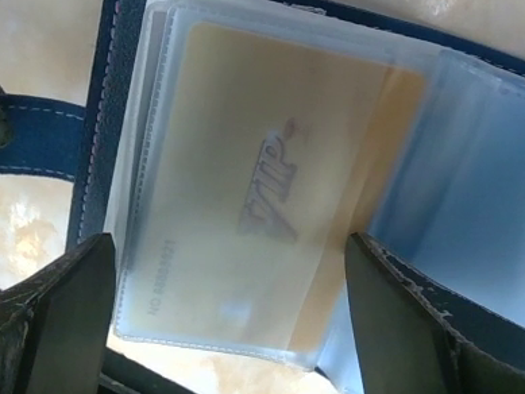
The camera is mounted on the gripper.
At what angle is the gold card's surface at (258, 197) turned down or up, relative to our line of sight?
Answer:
down by 30°
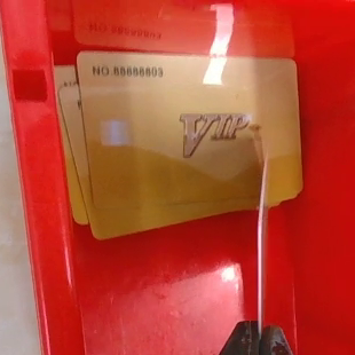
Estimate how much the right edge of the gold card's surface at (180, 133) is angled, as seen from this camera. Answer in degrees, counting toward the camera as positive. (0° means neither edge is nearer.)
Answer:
-18
